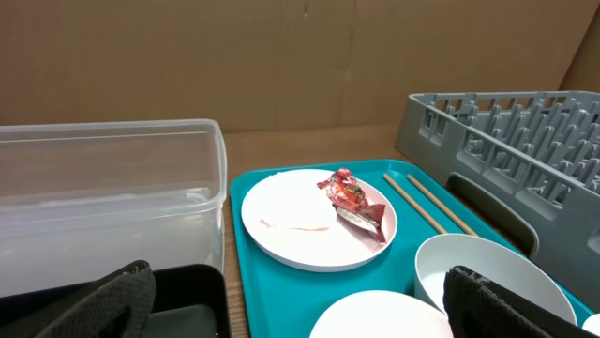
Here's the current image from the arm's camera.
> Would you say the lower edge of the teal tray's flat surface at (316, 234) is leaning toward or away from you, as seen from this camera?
Toward.
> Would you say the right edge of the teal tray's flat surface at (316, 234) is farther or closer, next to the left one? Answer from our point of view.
Farther.
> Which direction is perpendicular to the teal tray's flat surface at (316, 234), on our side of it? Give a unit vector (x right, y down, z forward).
[0.07, -0.84, -0.54]
